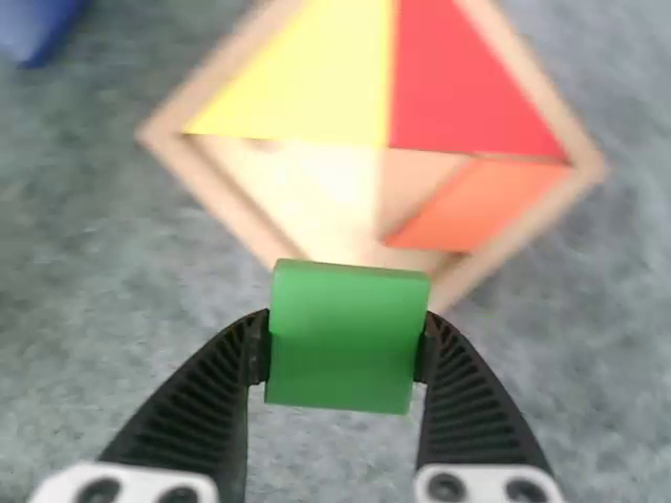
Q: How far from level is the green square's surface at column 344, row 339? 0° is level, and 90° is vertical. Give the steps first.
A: Normal (right, down, forward): (0.04, 0.17, -0.99)
Up: (0.08, 0.24, -0.97)
Result: 5°
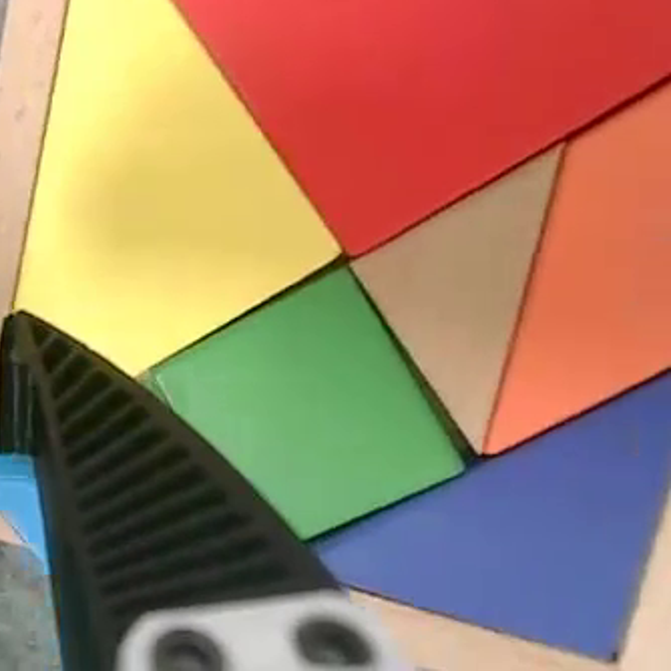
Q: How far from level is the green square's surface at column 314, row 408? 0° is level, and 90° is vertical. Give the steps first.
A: Normal (right, down, forward): (0.03, 0.24, -0.97)
Up: (-0.01, 0.25, -0.97)
Result: 2°
